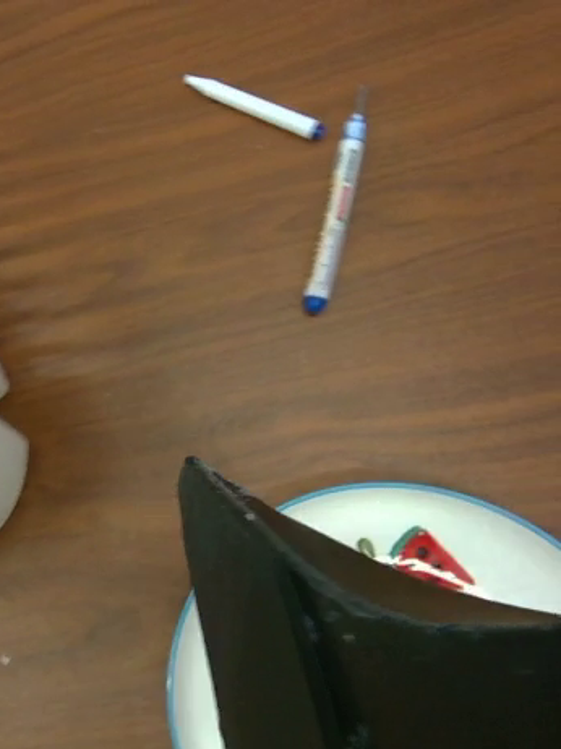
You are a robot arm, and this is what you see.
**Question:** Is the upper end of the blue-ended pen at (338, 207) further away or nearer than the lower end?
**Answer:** further away

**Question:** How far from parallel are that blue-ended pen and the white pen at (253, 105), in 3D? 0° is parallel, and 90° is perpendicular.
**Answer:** 71 degrees

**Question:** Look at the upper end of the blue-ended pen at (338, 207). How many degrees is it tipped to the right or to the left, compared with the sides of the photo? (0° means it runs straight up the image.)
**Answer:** 12 degrees right

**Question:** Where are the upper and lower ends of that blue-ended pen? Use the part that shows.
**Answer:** (364, 88) and (315, 315)

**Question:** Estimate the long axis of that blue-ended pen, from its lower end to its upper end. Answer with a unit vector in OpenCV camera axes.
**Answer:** [0.20, -0.96, 0.19]

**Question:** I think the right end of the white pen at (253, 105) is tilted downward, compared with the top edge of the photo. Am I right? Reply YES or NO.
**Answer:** YES

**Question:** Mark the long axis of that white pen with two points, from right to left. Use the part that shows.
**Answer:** (323, 134) and (183, 77)

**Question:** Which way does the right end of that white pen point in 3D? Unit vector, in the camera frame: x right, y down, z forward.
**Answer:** [0.86, 0.50, -0.06]

